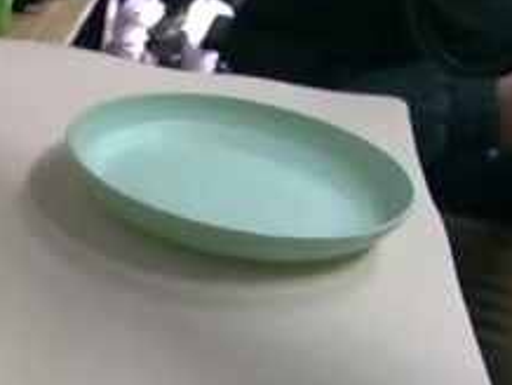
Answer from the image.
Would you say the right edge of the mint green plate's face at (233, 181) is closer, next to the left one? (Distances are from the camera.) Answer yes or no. no
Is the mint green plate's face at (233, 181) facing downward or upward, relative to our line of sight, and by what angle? upward by 66°
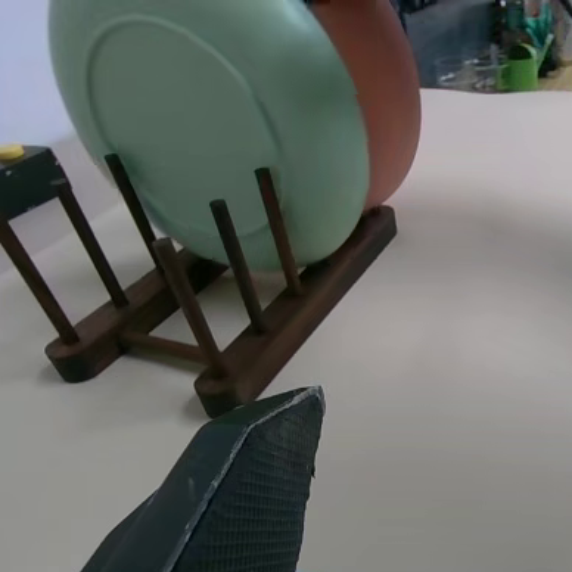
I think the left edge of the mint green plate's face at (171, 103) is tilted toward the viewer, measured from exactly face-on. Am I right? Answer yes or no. no
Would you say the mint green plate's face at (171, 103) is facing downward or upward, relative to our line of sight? downward
